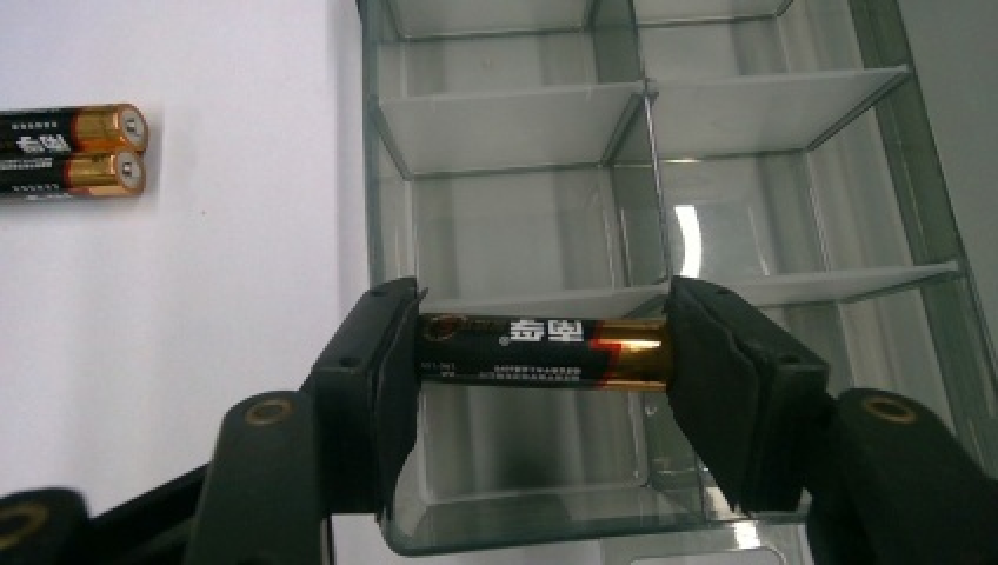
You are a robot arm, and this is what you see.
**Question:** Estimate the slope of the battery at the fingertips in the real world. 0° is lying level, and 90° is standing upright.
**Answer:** 3°

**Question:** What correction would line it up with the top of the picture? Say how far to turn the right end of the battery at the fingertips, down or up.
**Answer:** turn it 3° up

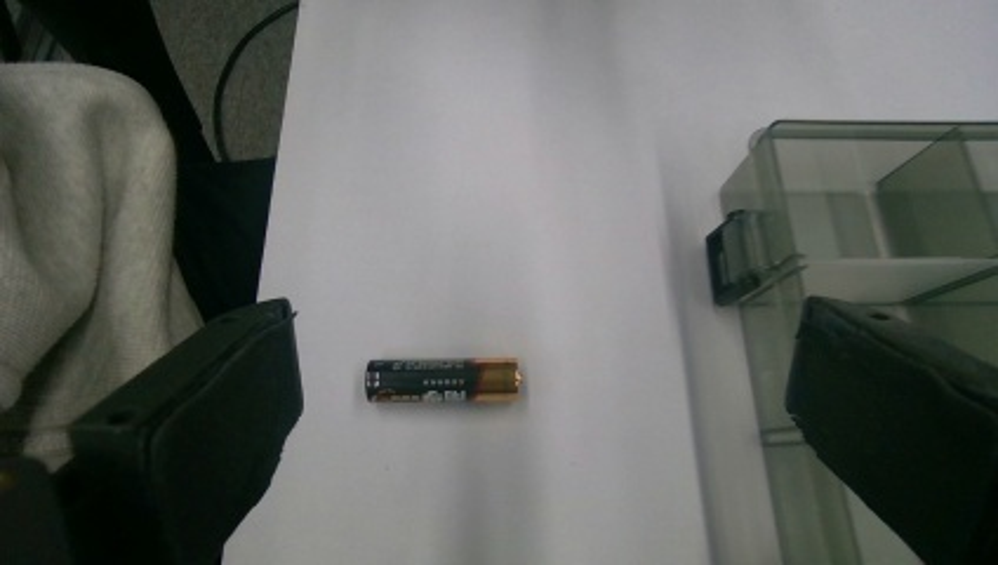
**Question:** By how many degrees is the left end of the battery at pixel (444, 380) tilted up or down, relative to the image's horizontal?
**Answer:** 1° down

